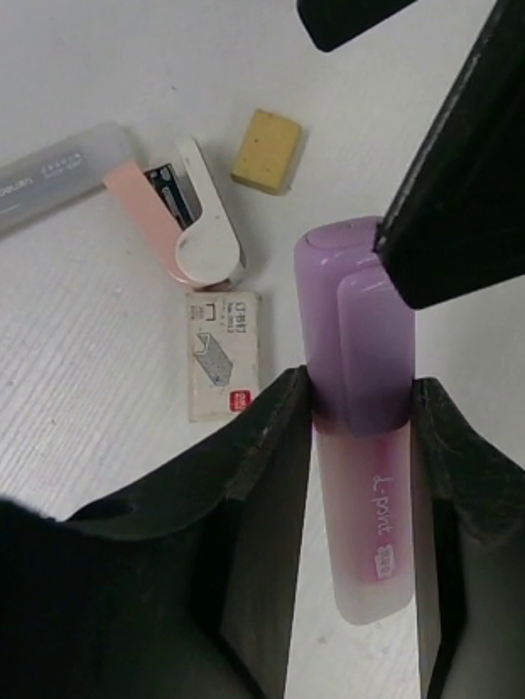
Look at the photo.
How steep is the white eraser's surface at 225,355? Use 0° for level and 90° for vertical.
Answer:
1°
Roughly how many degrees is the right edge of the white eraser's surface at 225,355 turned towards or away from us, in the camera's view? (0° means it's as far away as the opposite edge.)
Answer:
5° towards us
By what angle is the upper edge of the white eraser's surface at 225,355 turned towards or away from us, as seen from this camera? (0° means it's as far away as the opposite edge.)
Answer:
3° away from us
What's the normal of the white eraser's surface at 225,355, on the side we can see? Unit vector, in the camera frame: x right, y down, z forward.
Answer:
[-0.03, -0.05, -1.00]
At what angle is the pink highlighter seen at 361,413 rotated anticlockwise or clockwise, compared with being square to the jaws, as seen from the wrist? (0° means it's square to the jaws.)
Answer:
3° anticlockwise
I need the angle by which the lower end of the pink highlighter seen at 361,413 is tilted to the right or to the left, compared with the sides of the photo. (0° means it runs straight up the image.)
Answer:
5° to the right
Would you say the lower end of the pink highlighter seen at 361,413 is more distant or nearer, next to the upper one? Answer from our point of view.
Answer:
more distant
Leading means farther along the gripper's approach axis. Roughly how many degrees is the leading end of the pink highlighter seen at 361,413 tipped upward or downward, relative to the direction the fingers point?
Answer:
74° upward
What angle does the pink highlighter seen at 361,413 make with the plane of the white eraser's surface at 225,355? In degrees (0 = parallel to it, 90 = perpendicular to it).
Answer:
39°
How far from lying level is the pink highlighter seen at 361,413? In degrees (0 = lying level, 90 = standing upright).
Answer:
40°
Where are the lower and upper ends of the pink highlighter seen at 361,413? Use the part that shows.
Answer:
381,621 and 343,220
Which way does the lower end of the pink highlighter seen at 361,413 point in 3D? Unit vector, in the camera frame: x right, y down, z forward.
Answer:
[0.16, 0.79, 0.59]
